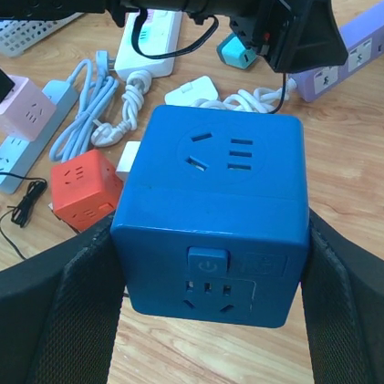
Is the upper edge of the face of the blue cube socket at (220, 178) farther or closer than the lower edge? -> farther
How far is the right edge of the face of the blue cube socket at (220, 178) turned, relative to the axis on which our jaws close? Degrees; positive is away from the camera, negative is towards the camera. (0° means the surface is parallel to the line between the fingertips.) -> 3
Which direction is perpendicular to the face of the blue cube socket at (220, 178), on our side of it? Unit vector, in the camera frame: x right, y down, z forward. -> [-0.03, -0.60, -0.80]
